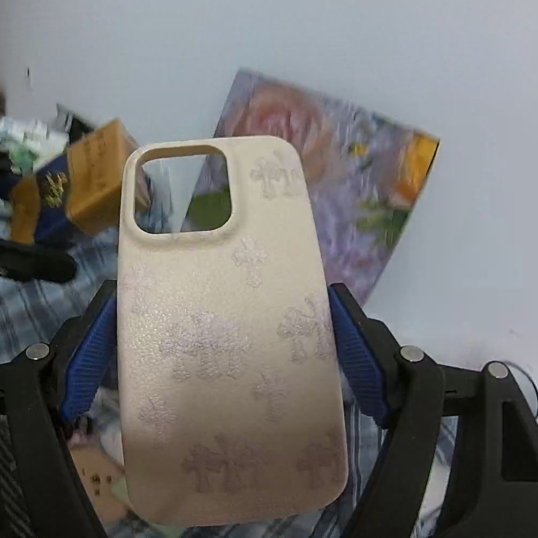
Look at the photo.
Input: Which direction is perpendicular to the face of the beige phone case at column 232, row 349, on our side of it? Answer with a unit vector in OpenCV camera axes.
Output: x=0.13, y=-0.29, z=-0.95
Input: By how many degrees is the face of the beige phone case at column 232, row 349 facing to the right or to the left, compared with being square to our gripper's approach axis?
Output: 0 degrees
